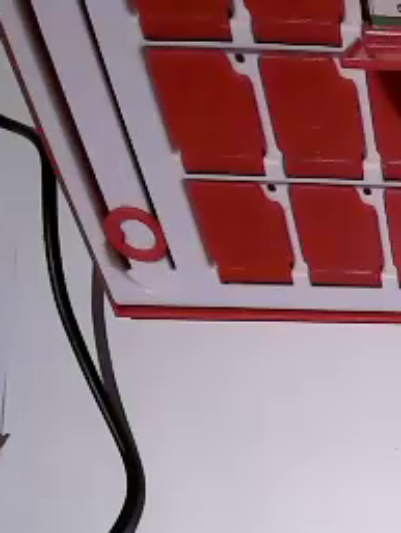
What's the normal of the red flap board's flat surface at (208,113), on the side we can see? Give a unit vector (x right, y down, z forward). [-0.30, 0.49, -0.82]
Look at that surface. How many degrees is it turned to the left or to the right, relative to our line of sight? 18 deg to the left
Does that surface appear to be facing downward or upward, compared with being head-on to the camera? Downward
